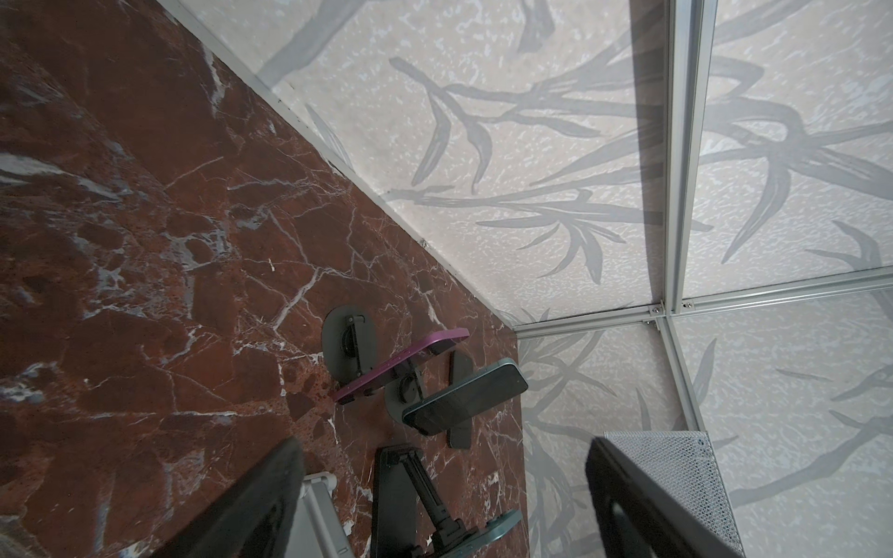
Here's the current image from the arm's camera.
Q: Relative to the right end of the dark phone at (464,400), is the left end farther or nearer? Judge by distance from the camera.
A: farther
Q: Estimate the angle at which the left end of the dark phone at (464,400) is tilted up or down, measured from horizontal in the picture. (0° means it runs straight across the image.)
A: down by 27°
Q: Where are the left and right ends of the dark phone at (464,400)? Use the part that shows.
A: (405,430) and (521,371)
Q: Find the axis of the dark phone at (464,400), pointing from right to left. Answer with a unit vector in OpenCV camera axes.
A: (-0.85, 0.48, 0.19)
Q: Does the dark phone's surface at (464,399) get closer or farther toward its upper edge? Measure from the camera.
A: closer
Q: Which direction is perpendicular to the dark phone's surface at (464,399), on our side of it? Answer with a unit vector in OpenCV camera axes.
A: (0.18, 0.63, -0.76)
